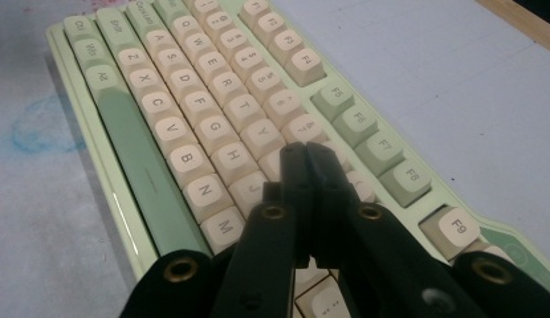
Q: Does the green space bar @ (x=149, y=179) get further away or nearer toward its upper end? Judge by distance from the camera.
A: further away
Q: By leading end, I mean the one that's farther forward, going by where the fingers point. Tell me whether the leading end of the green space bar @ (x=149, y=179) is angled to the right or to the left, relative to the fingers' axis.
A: left
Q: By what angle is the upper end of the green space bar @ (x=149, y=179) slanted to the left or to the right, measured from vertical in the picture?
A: 25° left
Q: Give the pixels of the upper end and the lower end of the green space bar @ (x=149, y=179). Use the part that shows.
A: (x=108, y=88) and (x=189, y=264)
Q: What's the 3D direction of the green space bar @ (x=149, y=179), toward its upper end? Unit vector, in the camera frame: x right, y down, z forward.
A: [-0.53, -0.75, 0.39]
